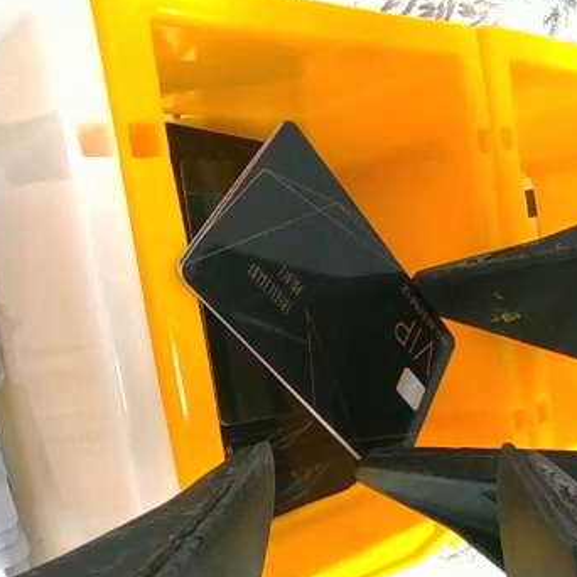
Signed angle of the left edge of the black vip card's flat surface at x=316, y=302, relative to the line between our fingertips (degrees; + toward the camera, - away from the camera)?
50
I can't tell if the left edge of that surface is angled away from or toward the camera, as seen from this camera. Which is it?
toward the camera
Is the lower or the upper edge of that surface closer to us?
the lower edge
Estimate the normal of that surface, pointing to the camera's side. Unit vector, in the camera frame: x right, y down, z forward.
[0.66, -0.12, -0.74]
